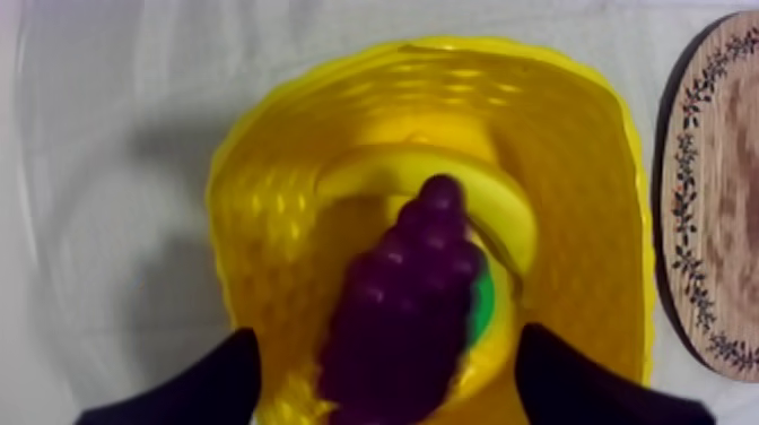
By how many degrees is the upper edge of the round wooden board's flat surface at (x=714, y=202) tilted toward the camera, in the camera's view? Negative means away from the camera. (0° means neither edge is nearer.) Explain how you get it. Normal (right, down, forward): [-0.08, 0.11, -0.99]
Result: 7
